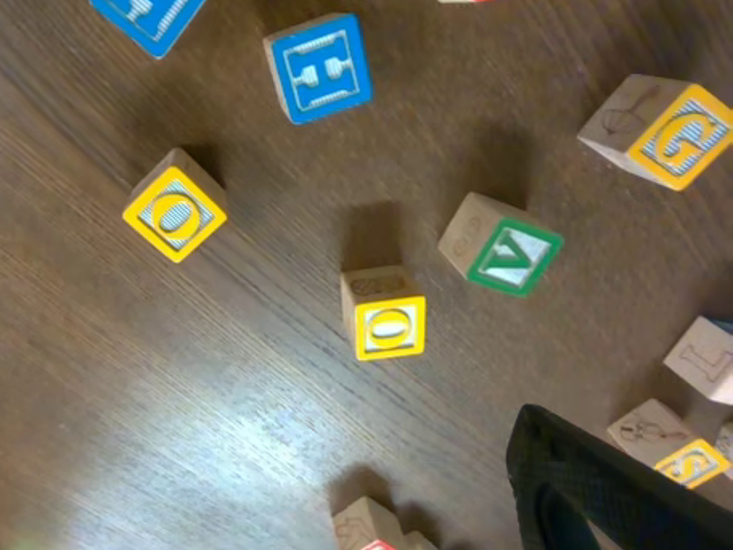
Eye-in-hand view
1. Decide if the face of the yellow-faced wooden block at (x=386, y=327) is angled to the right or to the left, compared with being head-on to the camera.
Right
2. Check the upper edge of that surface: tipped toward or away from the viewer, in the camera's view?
Toward
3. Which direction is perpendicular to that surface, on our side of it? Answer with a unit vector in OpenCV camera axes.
(0.25, 0.47, -0.85)
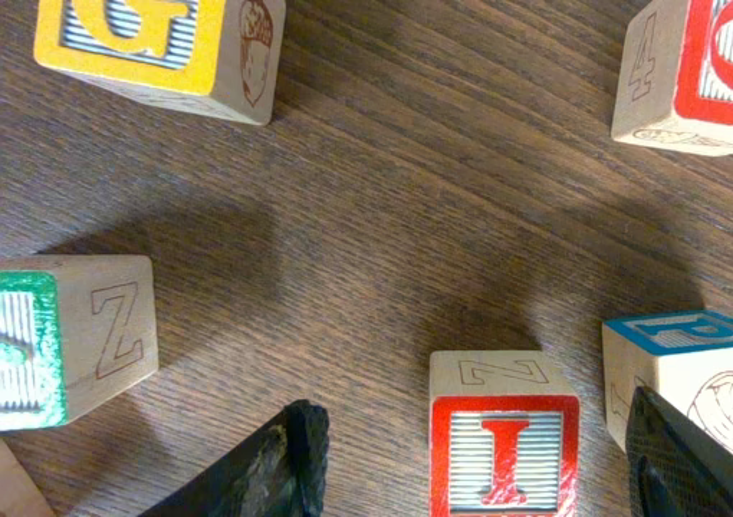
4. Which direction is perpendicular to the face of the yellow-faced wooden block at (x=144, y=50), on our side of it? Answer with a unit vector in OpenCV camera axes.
(-0.10, 0.14, -0.98)
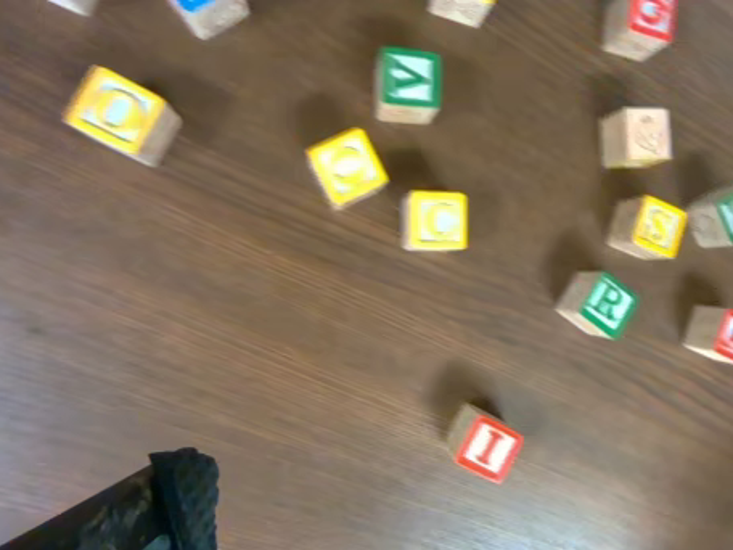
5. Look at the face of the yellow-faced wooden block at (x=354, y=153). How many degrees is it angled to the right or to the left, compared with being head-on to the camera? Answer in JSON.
{"direction": "right", "degrees": 4}
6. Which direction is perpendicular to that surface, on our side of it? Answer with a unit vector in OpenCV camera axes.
(0.08, -0.01, -1.00)
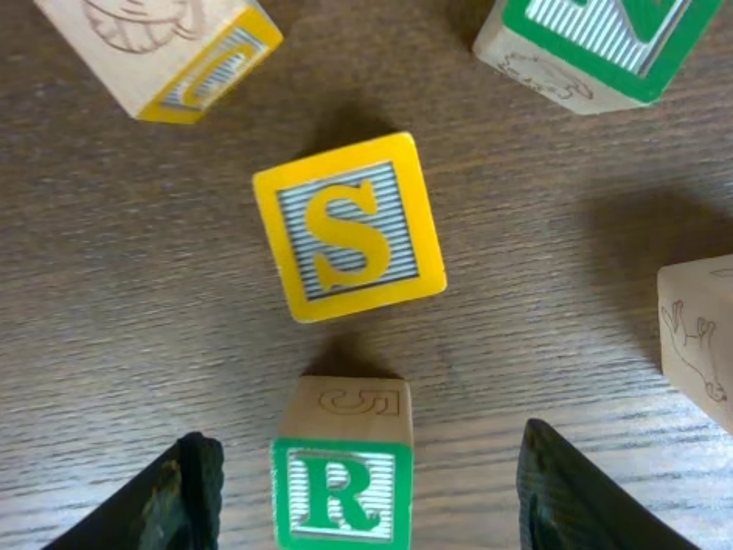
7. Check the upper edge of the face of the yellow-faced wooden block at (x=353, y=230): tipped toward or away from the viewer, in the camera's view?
Toward
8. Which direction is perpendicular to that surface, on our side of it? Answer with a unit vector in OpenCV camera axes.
(-0.08, 0.24, -0.97)
